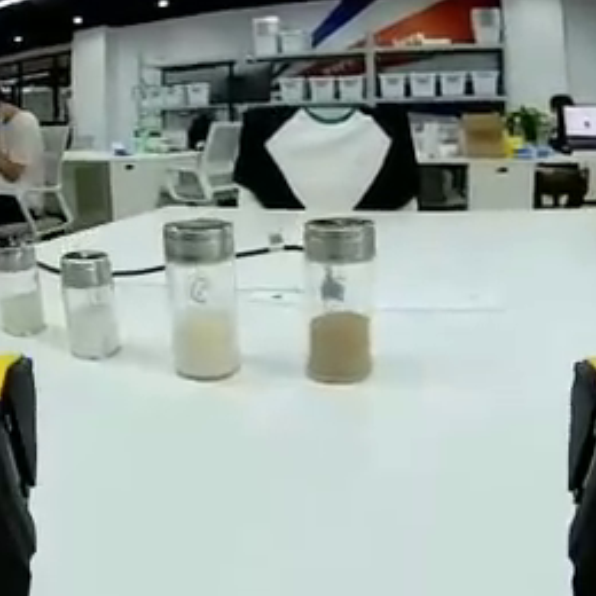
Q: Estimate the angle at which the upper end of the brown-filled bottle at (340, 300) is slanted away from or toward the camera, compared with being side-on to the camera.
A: Toward the camera by 20°
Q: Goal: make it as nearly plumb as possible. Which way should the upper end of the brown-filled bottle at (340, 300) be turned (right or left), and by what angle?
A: Turn it left by 2°
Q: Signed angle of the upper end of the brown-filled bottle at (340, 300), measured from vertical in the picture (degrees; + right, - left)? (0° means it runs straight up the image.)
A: 1
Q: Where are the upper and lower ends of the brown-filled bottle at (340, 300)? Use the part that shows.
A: (341, 218) and (338, 381)
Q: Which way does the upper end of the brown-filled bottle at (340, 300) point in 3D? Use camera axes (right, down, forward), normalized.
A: [-0.01, -0.95, -0.32]
